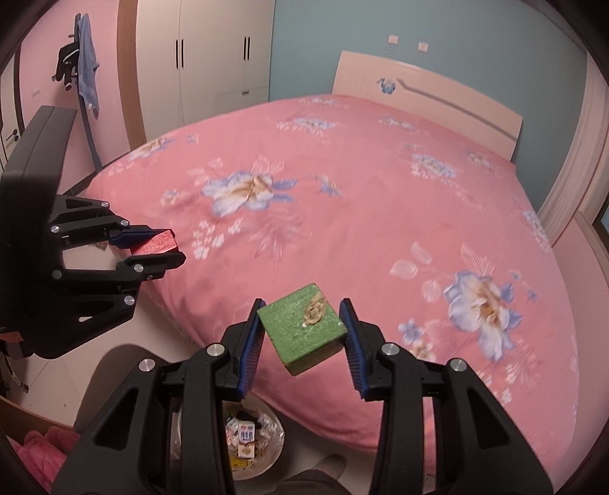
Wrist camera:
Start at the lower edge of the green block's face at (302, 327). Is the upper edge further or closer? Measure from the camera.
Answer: further
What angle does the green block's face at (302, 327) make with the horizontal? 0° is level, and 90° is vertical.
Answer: 13 degrees
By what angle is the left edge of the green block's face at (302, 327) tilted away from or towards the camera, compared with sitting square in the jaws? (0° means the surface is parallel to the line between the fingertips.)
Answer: away by 8 degrees
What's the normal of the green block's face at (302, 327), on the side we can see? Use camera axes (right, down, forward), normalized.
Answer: x=-0.12, y=-0.65, z=-0.75
